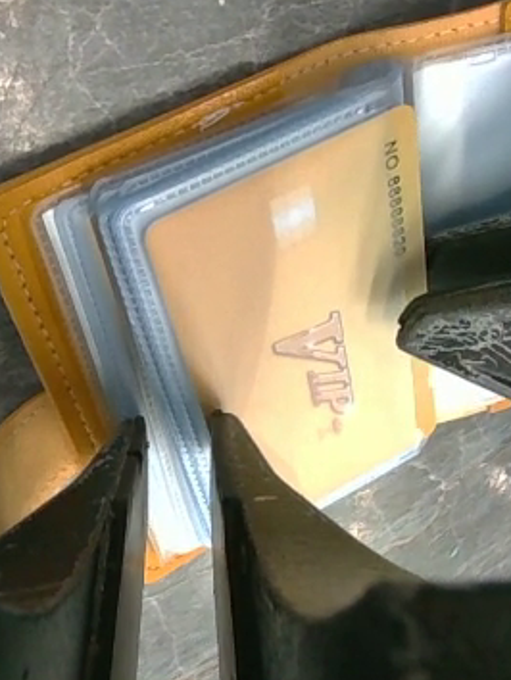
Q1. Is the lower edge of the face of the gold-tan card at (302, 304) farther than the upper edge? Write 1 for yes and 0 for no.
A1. 1

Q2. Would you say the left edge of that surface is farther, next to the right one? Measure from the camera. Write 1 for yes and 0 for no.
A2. 0

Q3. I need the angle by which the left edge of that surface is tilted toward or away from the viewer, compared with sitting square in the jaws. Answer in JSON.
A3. {"direction": "toward", "degrees": 24}

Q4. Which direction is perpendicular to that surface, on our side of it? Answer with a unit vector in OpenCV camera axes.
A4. (0.47, 0.45, -0.75)

